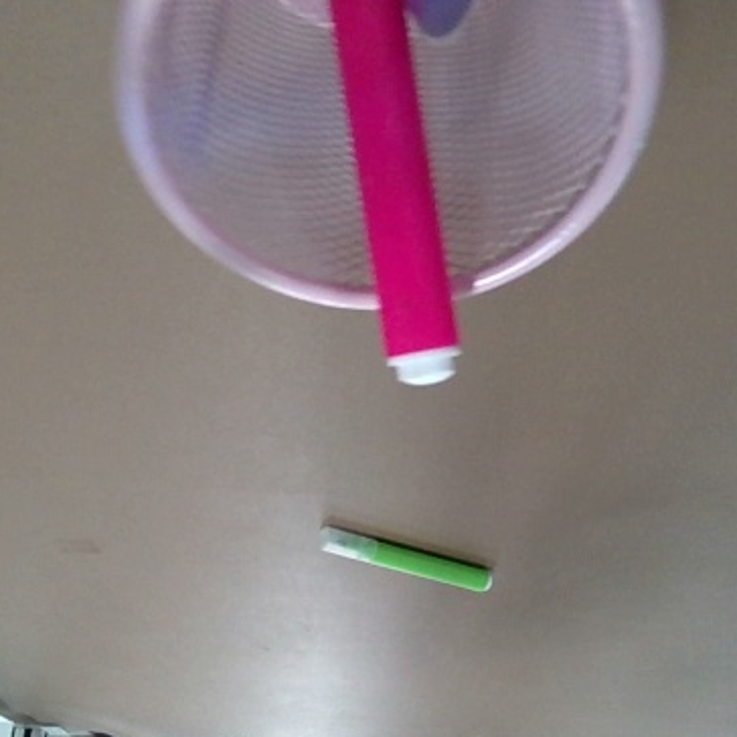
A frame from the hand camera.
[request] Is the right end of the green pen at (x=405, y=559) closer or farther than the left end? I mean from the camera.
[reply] farther
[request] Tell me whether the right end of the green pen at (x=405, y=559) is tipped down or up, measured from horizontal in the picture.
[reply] down
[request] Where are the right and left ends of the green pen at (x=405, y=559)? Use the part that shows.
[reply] (x=491, y=582) and (x=320, y=537)
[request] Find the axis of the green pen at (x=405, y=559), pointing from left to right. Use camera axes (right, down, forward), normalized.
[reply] (0.88, 0.31, 0.36)
